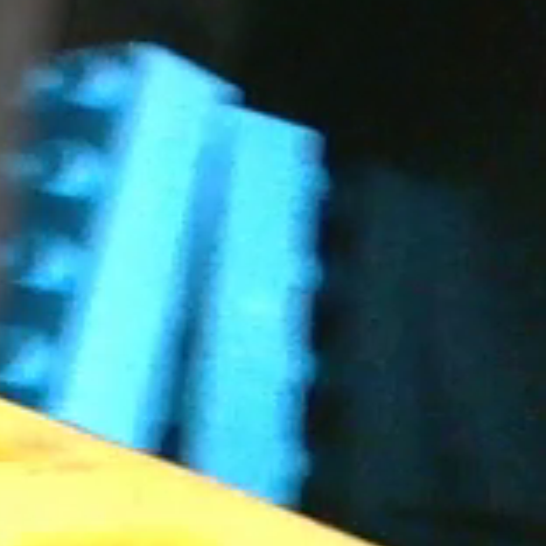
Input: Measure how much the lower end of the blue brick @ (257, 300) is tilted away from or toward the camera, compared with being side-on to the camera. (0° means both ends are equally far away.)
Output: toward the camera by 8 degrees
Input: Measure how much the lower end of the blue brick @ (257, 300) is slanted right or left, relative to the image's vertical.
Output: left by 8 degrees
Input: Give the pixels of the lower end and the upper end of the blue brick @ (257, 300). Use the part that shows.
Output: (231, 491) and (281, 116)
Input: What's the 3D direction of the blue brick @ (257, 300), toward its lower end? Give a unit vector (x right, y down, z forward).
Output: (-0.16, 0.98, -0.15)
